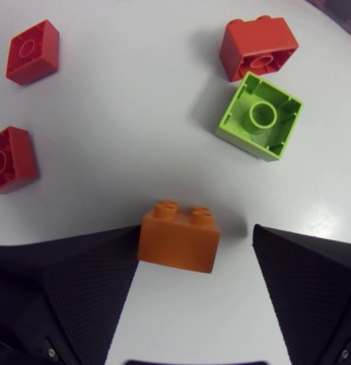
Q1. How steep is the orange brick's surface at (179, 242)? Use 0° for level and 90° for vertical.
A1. 1°.

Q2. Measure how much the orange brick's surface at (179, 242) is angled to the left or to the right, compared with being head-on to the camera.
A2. To the left by 4°.

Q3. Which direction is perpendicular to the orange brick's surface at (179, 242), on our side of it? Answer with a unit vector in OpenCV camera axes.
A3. [-0.08, 0.04, -1.00]

